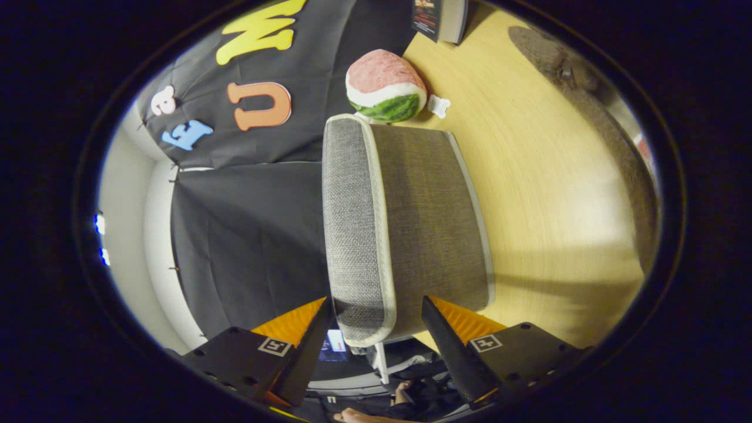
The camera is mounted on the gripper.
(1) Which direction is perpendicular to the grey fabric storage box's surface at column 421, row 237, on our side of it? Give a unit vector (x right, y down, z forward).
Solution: (0.33, -0.30, -0.90)
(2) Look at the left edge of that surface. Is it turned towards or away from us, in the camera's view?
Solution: towards us
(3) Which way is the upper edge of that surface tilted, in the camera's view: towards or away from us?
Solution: away from us
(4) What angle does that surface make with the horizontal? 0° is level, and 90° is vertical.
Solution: 86 deg
